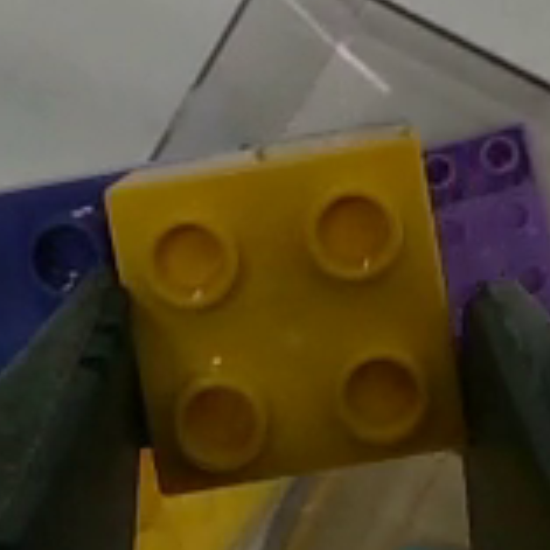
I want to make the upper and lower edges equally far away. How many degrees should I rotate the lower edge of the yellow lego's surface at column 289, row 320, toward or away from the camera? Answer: turn it 7° toward the camera
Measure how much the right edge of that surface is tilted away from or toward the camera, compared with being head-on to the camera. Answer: 1° toward the camera
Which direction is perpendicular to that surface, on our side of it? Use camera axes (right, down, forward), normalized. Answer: x=-0.03, y=0.10, z=-0.99
